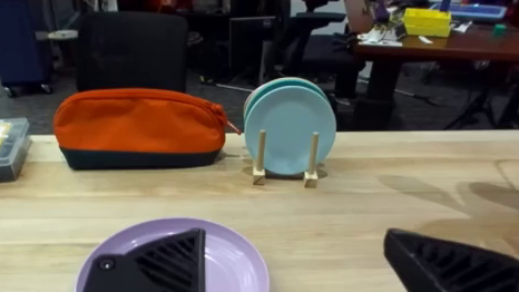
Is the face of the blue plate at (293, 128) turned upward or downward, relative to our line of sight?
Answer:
Downward.
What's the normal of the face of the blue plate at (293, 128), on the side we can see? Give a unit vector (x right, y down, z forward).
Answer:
[0.03, 0.31, -0.95]
